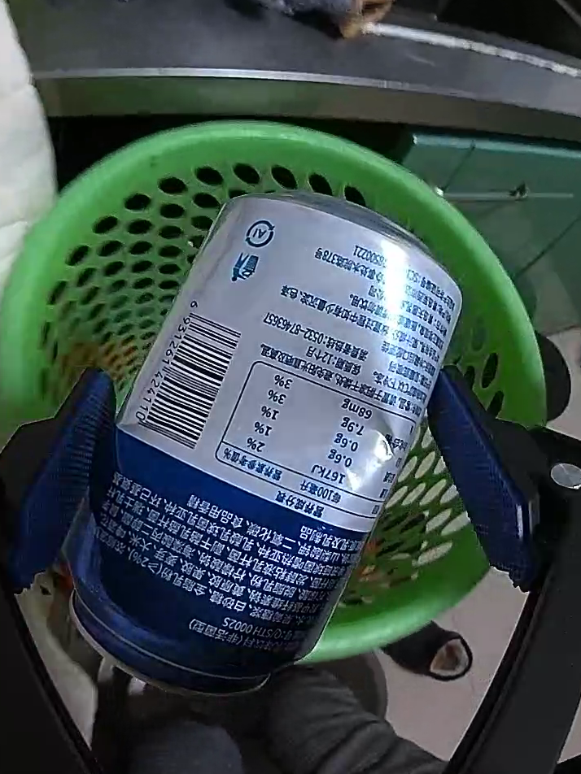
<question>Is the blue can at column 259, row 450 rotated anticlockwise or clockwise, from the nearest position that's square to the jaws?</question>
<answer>Clockwise.</answer>
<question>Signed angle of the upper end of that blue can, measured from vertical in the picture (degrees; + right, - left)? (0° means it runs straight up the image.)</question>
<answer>24</answer>
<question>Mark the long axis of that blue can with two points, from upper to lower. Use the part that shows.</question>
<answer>column 358, row 205 and column 150, row 682</answer>
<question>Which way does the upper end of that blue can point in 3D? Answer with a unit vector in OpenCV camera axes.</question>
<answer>(0.37, -0.92, 0.12)</answer>
